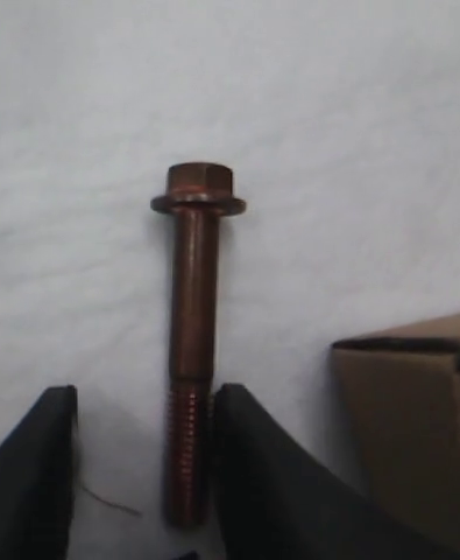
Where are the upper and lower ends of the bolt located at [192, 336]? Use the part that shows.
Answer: [198, 162] and [186, 528]
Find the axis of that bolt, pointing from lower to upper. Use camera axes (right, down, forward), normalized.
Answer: [0.03, -1.00, -0.01]
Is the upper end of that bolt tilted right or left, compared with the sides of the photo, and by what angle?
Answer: 2° right
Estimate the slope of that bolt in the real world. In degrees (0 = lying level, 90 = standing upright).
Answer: 5°
